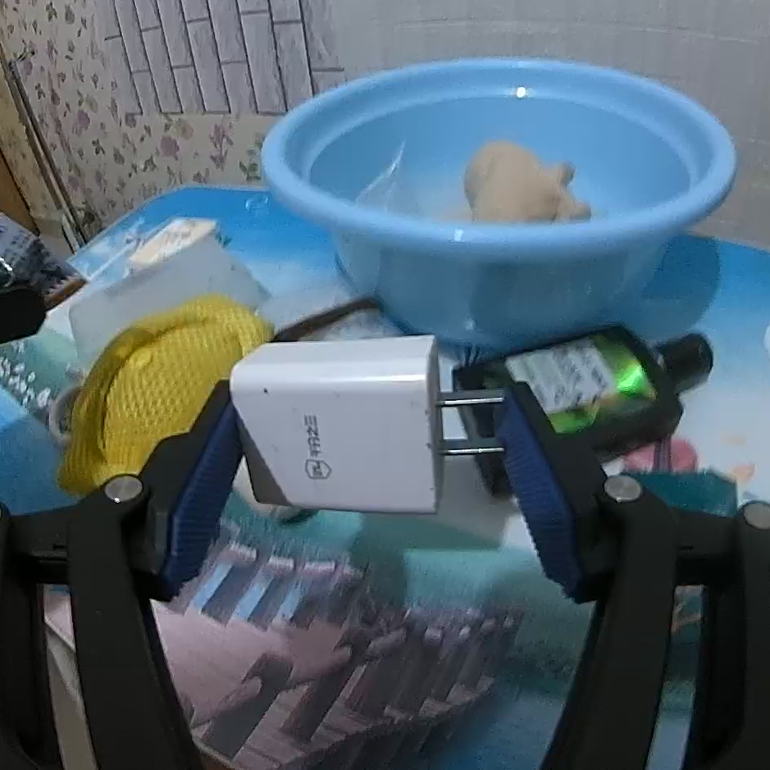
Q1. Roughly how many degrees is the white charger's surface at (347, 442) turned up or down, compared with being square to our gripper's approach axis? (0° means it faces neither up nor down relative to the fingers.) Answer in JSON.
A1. {"direction": "up", "degrees": 5}

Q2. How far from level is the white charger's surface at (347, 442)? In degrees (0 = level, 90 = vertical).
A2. 65 degrees

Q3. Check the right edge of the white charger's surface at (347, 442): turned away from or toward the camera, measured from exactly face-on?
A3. Toward

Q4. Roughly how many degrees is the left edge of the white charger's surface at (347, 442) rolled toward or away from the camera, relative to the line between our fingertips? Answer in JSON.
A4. {"direction": "away", "degrees": 12}

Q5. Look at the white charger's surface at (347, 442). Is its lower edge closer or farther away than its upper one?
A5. Farther away

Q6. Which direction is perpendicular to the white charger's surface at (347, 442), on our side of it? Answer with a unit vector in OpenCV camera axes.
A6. x=-0.18, y=0.40, z=-0.90

